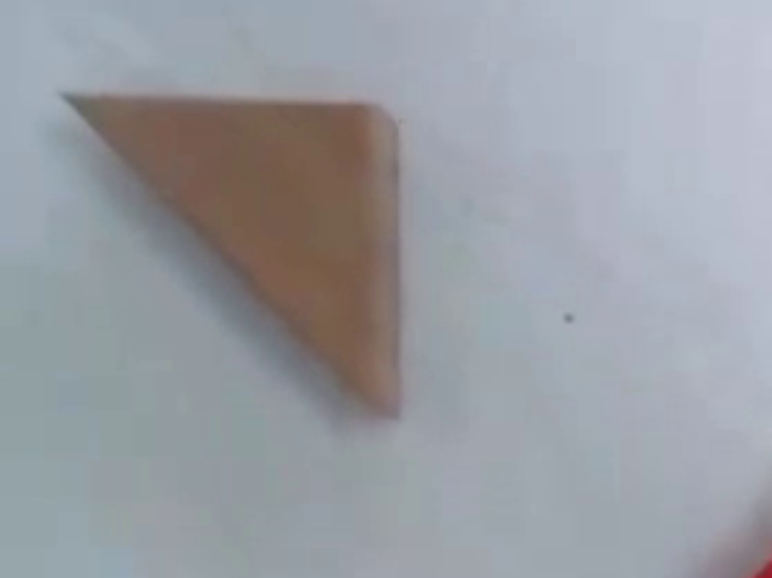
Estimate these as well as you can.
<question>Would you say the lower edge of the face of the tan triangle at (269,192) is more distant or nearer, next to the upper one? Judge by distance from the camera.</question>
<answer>nearer</answer>
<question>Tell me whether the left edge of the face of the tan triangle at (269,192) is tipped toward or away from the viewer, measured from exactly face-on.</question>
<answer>away</answer>
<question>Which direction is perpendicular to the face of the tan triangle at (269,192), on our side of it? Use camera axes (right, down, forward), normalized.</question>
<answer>[-0.30, -0.09, -0.95]</answer>
